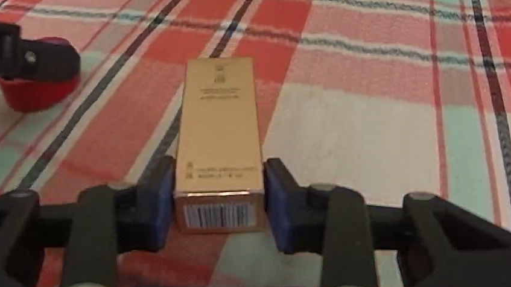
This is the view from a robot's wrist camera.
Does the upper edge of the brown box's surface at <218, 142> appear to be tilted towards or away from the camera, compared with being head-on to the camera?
away
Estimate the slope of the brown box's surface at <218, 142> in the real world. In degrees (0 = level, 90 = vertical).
4 deg
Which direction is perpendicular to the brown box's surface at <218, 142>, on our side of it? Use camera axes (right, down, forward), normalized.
[-0.01, -0.74, -0.67]
